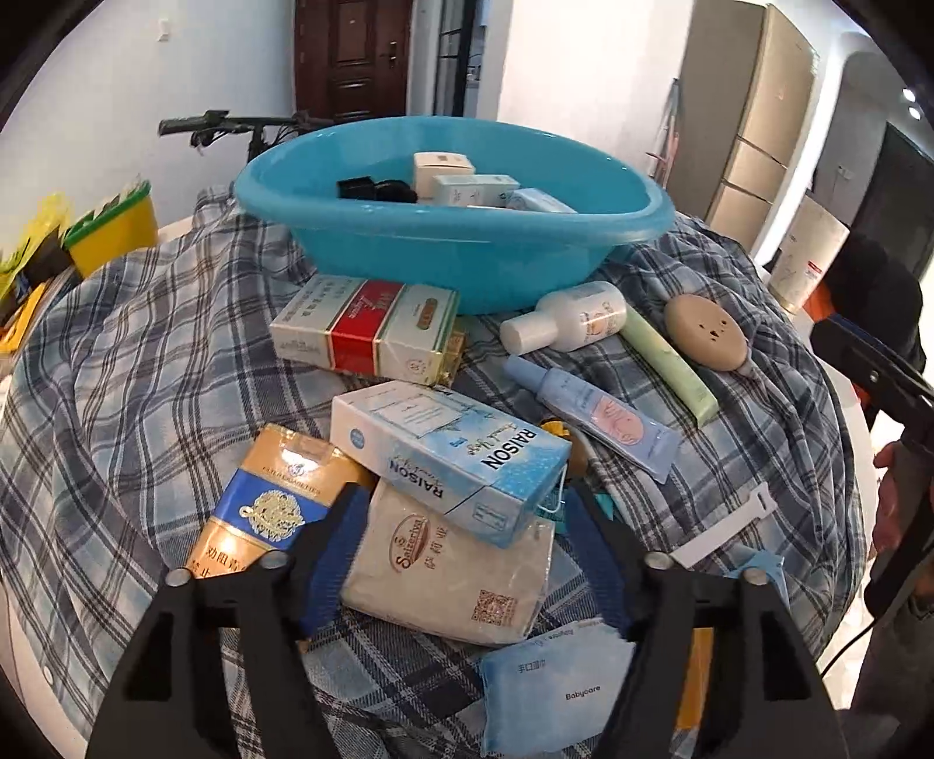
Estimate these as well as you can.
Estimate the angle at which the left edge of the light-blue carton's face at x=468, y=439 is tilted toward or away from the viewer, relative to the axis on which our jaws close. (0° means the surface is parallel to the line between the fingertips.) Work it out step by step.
Normal (right, down, forward): (0.19, -0.88, -0.43)
Line between the fingertips: (1.00, 0.01, 0.01)
Result: Toward by 10 degrees
